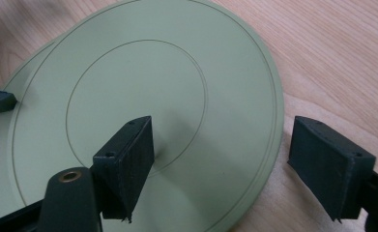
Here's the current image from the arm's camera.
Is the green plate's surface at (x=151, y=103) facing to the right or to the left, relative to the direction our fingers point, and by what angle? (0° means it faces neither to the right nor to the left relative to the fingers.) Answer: left by 8°
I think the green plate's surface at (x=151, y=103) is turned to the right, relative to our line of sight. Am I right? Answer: no
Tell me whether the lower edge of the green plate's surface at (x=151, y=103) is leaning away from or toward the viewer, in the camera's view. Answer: toward
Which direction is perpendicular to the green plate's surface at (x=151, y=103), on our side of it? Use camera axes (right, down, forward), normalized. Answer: x=-0.18, y=-0.27, z=-0.95
